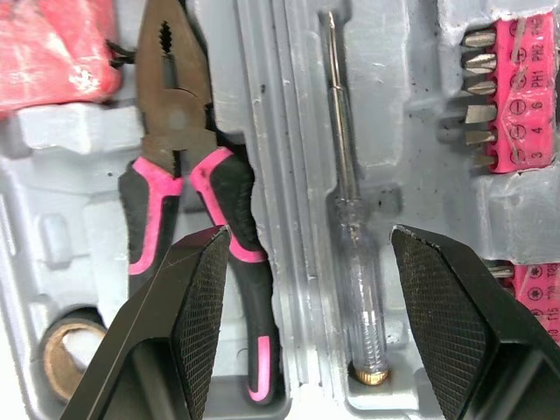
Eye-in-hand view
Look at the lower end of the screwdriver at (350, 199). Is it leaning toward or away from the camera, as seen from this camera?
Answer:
away
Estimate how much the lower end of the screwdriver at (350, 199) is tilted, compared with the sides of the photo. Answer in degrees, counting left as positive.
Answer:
-7
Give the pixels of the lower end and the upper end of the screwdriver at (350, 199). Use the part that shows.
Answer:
(372, 384) and (326, 12)
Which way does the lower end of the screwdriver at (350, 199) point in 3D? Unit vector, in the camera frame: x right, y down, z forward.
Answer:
[0.15, 0.98, 0.13]
